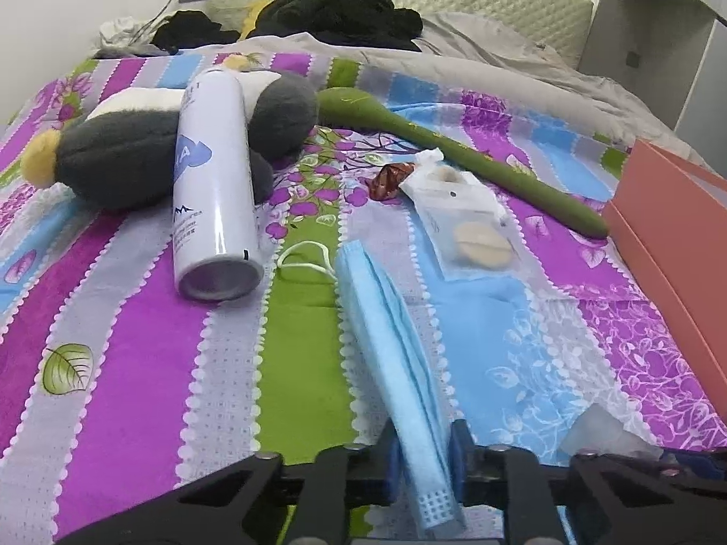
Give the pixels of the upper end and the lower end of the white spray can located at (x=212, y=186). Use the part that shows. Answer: (x=218, y=70) and (x=219, y=303)
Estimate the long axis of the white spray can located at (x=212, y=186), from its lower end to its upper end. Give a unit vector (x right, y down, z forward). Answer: x=-0.24, y=-0.87, z=0.43
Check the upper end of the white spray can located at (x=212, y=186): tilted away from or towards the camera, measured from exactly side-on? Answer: Away from the camera
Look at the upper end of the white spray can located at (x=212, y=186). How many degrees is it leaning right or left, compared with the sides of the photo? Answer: 0 deg
